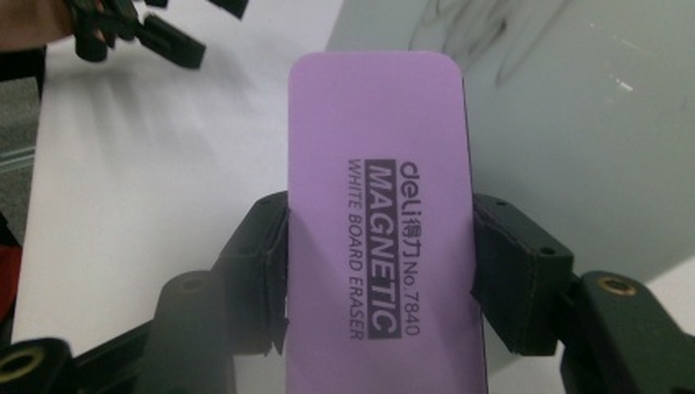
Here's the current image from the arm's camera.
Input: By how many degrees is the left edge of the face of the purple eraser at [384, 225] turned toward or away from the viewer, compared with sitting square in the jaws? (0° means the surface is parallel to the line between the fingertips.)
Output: Away by 3 deg
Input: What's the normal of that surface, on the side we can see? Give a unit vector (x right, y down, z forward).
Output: [-0.04, -0.11, -0.99]
